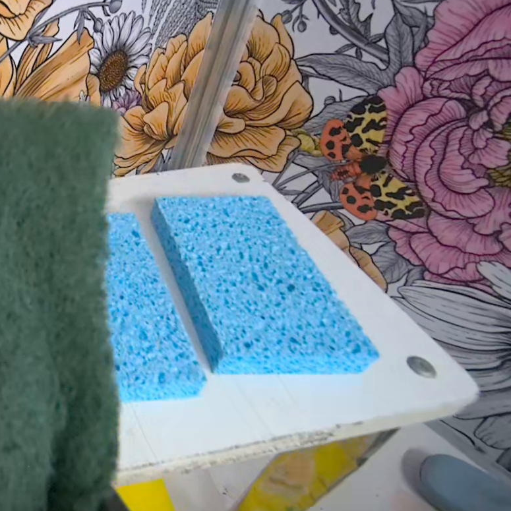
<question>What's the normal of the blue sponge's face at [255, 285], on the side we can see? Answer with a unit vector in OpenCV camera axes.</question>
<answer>[0.35, -0.71, -0.61]</answer>
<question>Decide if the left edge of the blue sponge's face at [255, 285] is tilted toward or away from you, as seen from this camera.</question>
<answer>Toward.</answer>
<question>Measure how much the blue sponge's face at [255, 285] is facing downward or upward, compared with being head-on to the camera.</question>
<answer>46 deg up.</answer>
